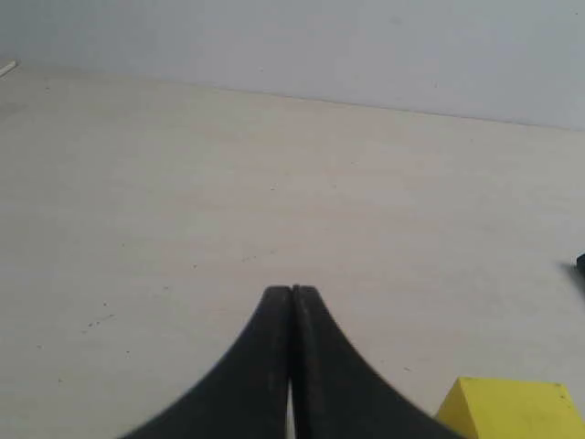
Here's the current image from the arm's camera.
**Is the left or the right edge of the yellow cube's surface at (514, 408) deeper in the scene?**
Right

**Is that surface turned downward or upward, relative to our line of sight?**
Up

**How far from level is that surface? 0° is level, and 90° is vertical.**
1 deg

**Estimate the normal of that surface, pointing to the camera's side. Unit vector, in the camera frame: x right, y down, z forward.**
(0.09, -0.79, -0.60)

